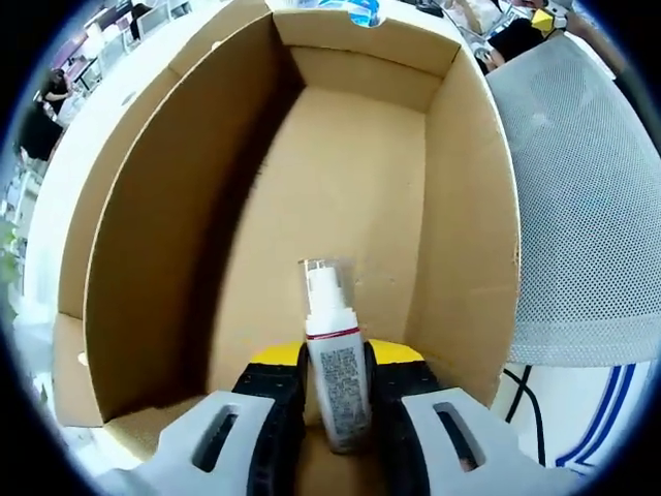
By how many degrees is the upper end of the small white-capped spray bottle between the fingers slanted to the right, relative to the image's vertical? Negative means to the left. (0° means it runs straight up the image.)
-9
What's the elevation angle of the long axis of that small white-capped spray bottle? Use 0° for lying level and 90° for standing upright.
9°
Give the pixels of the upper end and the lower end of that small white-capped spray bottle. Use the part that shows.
x=321, y=257 and x=351, y=451
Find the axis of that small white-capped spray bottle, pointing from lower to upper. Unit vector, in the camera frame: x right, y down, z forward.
(-0.13, -0.93, 0.34)
